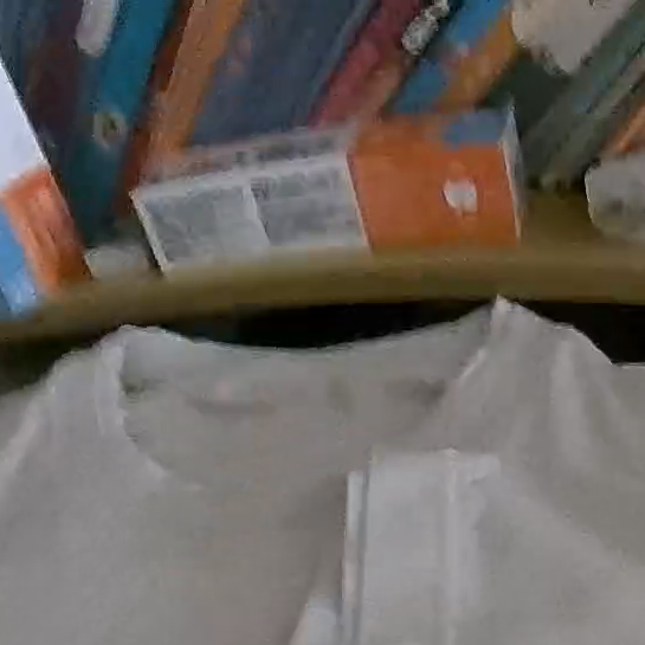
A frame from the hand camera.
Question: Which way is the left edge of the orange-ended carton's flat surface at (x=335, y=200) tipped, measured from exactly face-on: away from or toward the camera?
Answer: away

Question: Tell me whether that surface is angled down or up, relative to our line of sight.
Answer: down

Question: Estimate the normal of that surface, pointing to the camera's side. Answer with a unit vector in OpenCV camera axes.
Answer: (-0.28, 0.36, -0.89)

